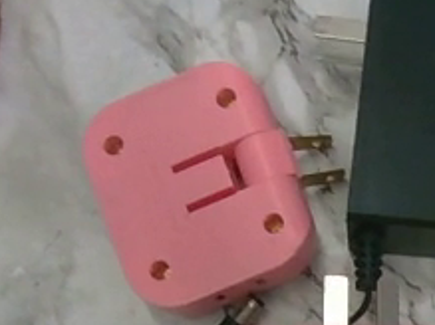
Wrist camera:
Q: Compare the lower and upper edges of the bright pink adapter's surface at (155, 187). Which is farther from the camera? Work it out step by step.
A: Normal (right, down, forward): [-0.28, -0.35, -0.89]
Result: upper
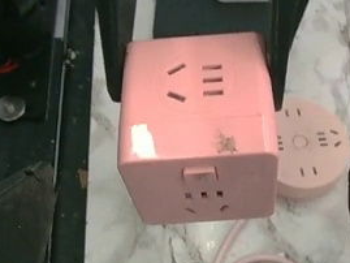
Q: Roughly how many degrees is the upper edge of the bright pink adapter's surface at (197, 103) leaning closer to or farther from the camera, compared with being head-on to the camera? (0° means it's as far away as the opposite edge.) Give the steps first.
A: Normal (right, down, forward): [-0.10, -0.58, -0.81]
Result: 39° farther
